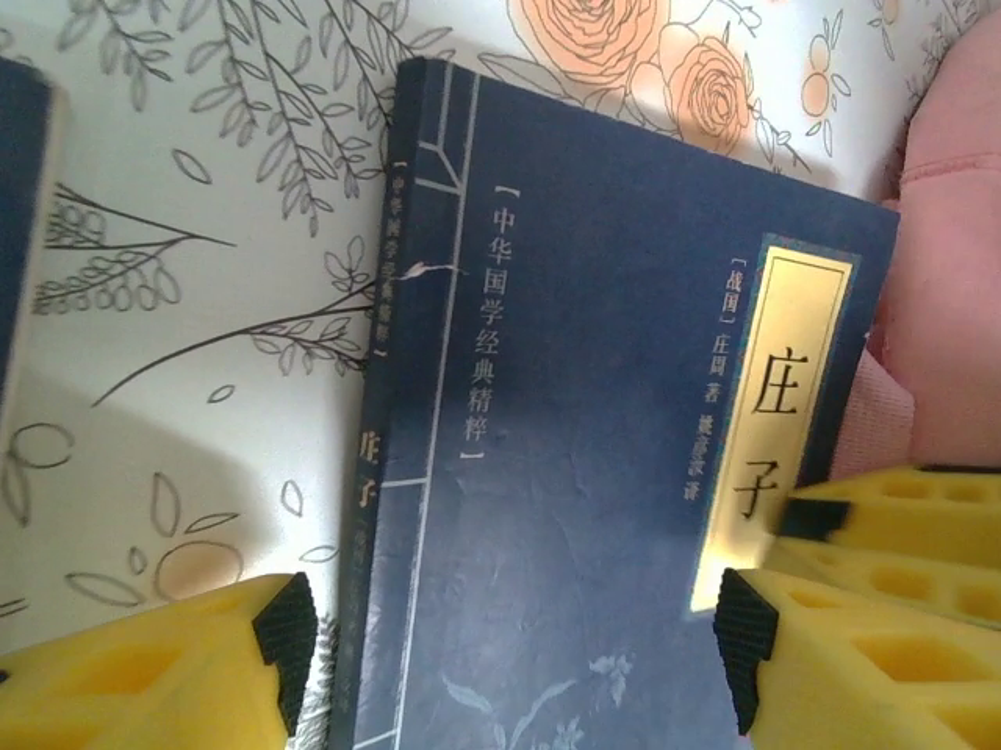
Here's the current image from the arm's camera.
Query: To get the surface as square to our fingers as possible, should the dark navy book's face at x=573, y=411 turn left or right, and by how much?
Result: turn it left by 32 degrees
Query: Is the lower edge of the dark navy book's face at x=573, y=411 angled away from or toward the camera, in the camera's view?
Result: away from the camera
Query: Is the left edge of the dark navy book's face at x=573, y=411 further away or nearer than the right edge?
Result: nearer
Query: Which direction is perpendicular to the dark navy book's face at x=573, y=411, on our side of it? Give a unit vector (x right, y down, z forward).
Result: [0.51, 0.21, -0.83]
